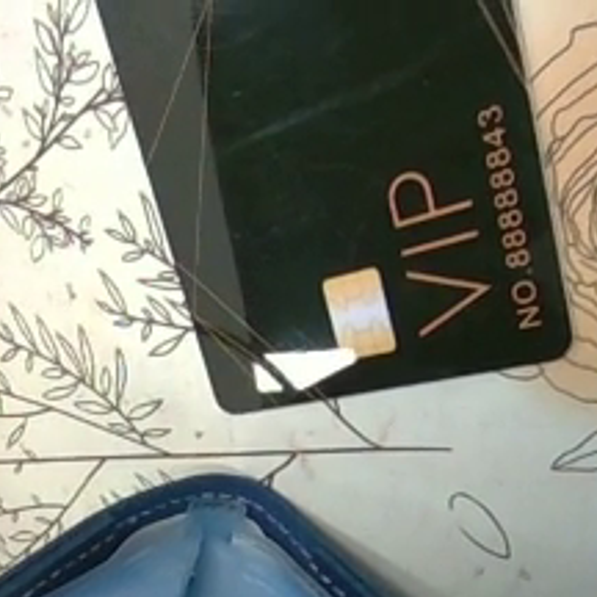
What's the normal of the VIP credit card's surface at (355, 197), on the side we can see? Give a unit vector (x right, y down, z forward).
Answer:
[-0.54, 0.25, -0.81]
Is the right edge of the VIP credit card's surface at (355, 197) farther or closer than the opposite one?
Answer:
Closer
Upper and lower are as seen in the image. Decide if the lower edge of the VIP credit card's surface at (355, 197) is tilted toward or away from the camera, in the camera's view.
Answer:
Away
